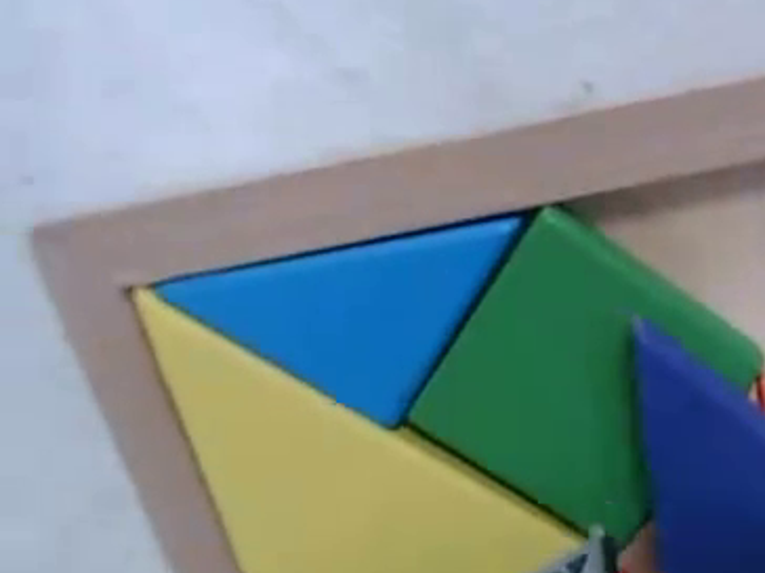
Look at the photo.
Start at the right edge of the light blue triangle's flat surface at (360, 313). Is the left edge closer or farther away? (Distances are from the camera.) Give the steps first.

Normal (right, down, forward): x=-0.25, y=0.18, z=-0.95
Result: farther away

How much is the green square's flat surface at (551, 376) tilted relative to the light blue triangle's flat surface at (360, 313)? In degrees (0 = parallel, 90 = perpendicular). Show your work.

Normal (right, down, forward): x=-0.25, y=0.18, z=-0.95
Other normal: x=-0.25, y=0.18, z=-0.95
Result: 0 degrees

